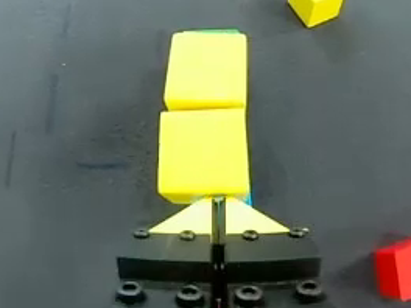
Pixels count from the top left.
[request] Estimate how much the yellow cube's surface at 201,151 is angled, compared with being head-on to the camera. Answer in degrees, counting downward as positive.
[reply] -14
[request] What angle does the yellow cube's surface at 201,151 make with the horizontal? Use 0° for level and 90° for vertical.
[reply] 1°
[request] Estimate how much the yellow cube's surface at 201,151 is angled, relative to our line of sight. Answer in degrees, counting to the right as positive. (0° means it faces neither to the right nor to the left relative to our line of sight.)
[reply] -6
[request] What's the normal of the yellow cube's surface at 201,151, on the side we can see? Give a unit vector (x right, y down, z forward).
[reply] [-0.09, -0.24, -0.97]
